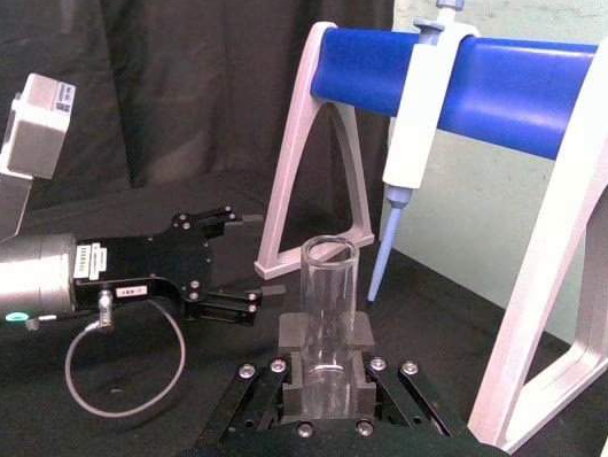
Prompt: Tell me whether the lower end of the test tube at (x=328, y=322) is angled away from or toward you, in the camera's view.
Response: away

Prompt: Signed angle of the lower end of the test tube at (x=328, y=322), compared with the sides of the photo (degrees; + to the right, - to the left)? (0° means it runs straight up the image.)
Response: 0

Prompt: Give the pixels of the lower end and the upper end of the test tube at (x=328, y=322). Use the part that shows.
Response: (x=328, y=419) and (x=328, y=235)

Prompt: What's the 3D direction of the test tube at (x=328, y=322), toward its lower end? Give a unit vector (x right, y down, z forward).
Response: (0.01, 0.93, 0.36)

